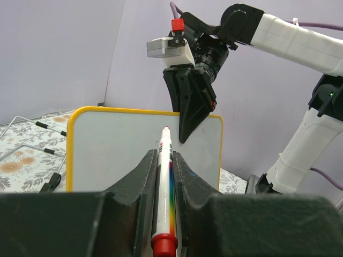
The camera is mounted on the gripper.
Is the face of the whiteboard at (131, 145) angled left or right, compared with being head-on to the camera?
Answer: right
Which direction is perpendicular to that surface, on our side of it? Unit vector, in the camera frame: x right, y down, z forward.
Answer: (0.74, 0.05, -0.67)
